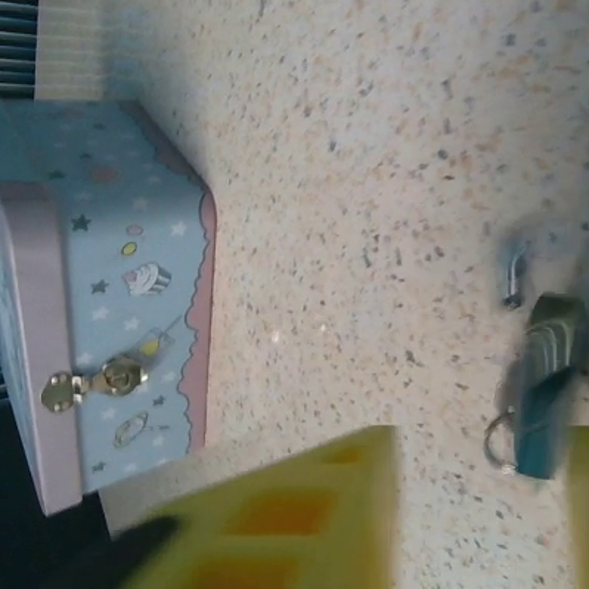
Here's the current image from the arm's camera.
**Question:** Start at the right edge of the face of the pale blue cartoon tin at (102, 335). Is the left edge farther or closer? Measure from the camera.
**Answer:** Closer

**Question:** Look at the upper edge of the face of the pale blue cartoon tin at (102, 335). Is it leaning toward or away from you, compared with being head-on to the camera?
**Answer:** Toward

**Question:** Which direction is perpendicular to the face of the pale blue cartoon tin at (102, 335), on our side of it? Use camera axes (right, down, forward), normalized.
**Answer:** (0.50, 0.56, -0.66)

